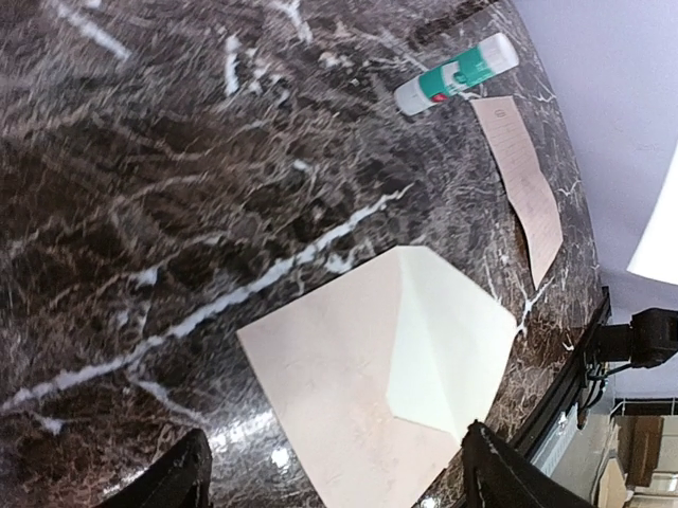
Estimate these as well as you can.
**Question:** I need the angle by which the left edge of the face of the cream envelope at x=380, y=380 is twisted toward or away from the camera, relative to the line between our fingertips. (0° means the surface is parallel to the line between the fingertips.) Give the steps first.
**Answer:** Normal (right, down, forward): [0.61, -0.14, -0.78]
Line between the fingertips: [1.00, -0.02, 0.01]
Result: 37° toward.

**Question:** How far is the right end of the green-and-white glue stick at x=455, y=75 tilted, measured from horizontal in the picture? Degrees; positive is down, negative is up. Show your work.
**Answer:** Ends: right x=513, y=47; left x=398, y=105
Result: -27

